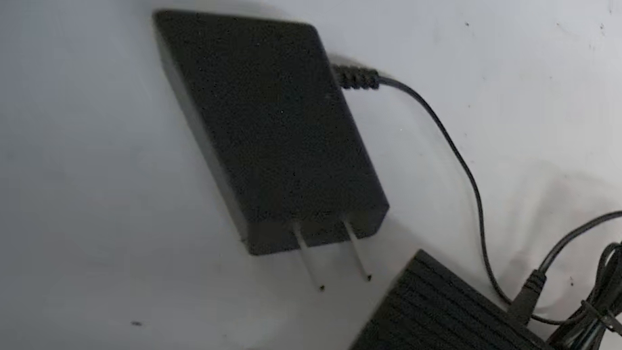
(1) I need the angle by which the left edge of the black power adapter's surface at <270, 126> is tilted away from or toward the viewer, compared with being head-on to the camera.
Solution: Toward the viewer by 3°.
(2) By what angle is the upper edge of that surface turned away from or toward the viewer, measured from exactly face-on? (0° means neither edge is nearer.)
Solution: Away from the viewer by 30°.
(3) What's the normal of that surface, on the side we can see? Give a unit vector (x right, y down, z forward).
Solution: x=0.08, y=-0.44, z=-0.89
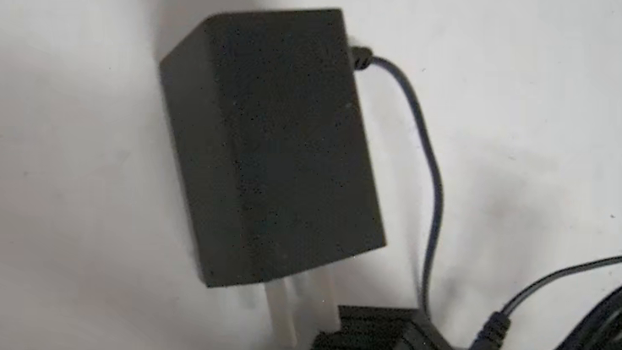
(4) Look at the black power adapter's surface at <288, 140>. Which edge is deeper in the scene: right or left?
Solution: The right edge.
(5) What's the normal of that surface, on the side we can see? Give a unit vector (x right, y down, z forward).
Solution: x=0.61, y=-0.19, z=-0.77
